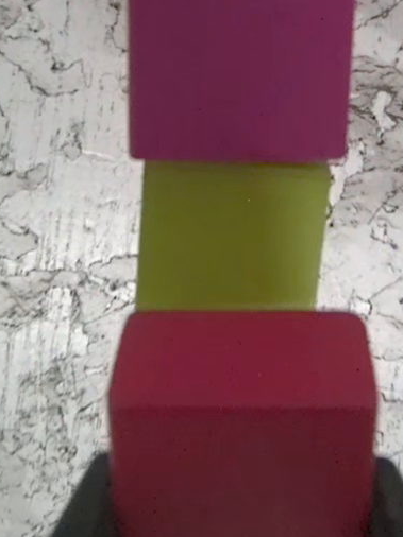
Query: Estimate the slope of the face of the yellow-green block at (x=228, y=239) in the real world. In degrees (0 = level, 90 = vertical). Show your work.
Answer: Normal (right, down, forward): x=0.04, y=0.43, z=-0.90
Up: x=0.03, y=0.45, z=-0.89
Result: 1°
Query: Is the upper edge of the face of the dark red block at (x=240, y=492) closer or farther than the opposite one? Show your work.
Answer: Normal (right, down, forward): x=-0.08, y=0.53, z=-0.84
Result: closer
